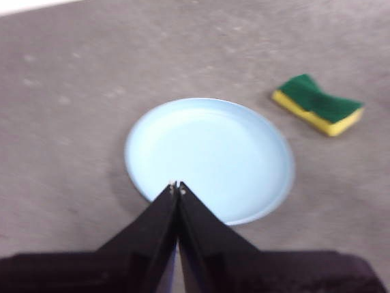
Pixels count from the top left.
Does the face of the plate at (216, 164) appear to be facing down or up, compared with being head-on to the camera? Up
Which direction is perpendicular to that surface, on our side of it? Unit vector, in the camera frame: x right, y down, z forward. (0.06, -0.65, -0.76)
